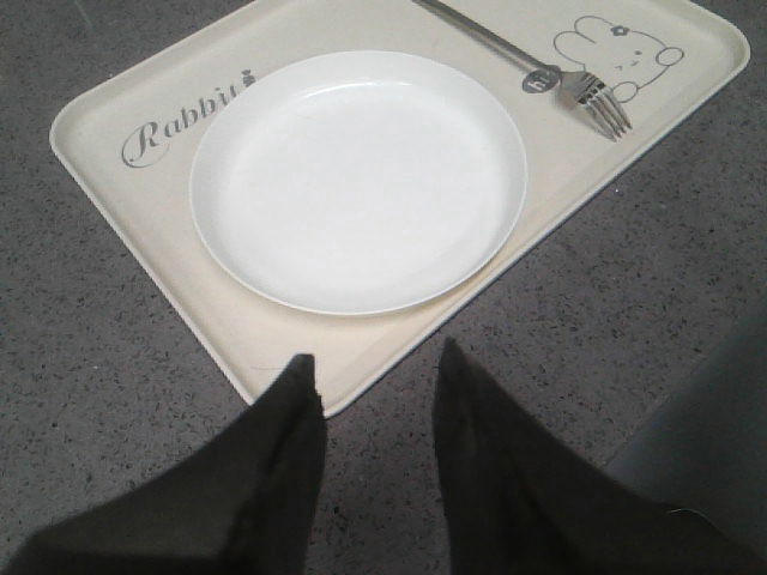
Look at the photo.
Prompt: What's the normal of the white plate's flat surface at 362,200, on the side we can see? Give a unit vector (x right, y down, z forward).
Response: [-0.05, -0.47, -0.88]

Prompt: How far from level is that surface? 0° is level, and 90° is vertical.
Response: 1°

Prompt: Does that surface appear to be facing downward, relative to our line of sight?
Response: no

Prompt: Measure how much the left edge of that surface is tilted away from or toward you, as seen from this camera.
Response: away from me by 6°

